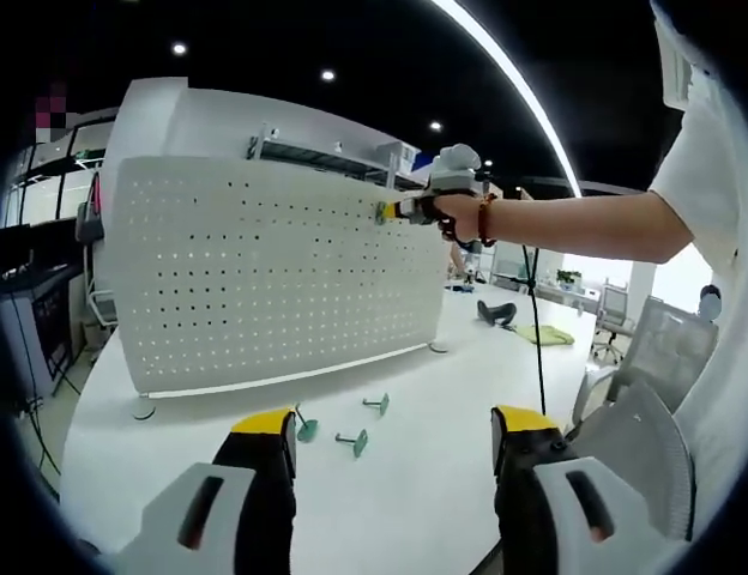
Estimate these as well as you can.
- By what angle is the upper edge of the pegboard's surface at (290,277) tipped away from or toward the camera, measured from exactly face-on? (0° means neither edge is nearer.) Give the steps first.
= Normal (right, down, forward): x=0.60, y=0.23, z=-0.77
Result: toward the camera by 12°
